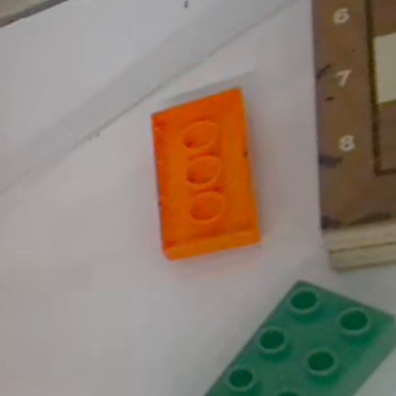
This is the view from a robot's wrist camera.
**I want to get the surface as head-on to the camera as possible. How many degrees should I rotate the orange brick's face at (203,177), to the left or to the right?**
Turn it right by 14°

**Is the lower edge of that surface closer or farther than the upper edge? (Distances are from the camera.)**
Closer

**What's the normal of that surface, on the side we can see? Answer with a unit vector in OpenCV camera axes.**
x=-0.22, y=-0.43, z=-0.88

